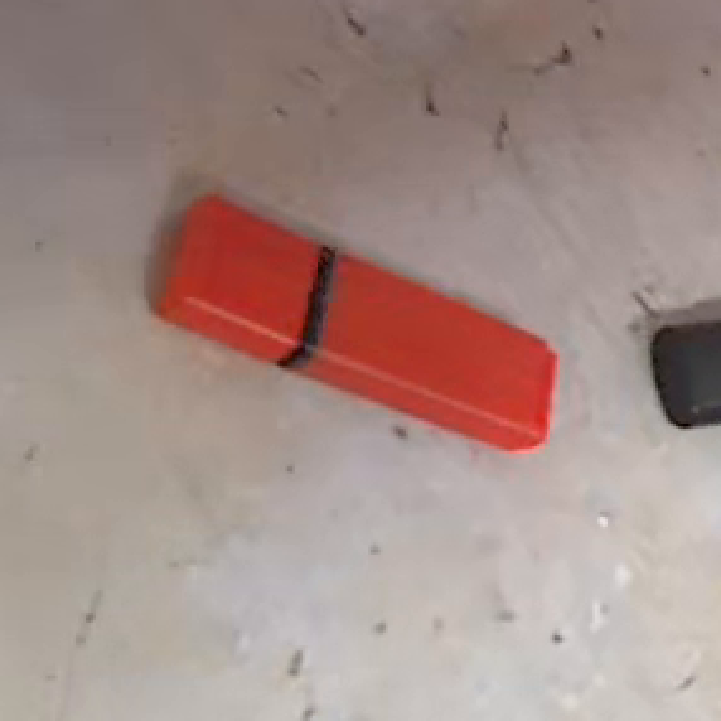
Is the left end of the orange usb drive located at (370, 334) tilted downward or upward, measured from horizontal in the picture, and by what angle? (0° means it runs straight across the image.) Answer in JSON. {"direction": "up", "degrees": 22}
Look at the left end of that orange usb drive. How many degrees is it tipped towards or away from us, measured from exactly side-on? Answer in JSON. {"direction": "towards", "degrees": 21}
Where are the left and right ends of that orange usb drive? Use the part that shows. (166, 253) and (556, 408)
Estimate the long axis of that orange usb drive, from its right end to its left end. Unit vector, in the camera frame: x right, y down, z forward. x=-0.87, y=-0.34, z=-0.36
